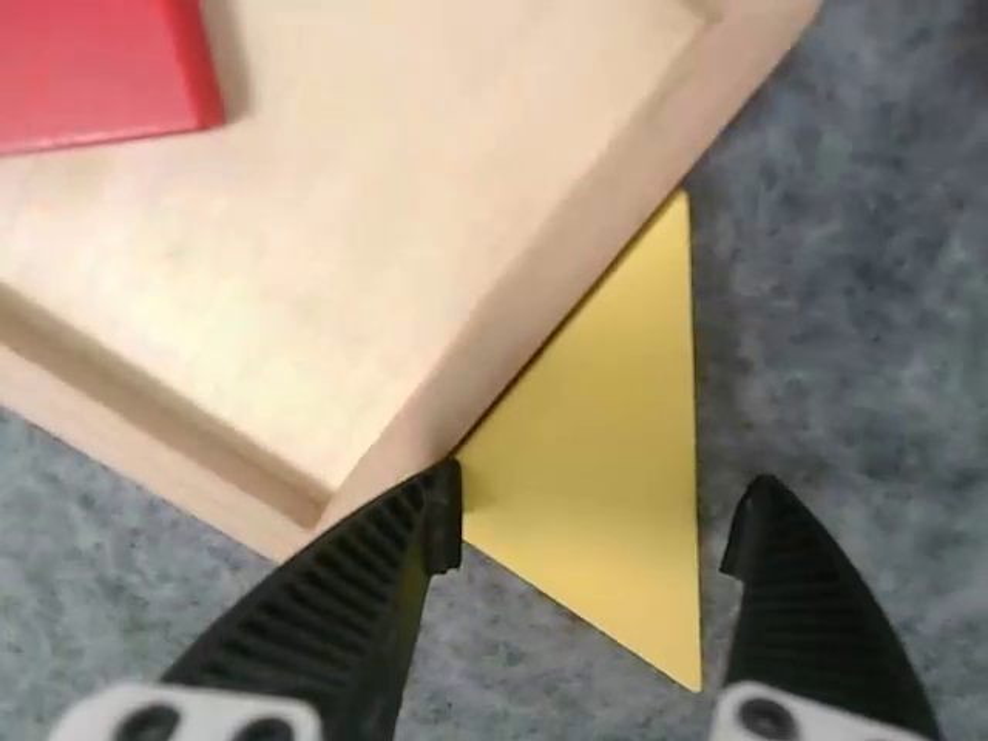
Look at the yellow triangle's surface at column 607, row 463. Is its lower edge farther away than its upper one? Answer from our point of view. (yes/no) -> Yes
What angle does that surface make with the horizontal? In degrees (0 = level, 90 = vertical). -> 3°
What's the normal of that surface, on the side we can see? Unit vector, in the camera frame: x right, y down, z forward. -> x=-0.05, y=0.34, z=-0.94
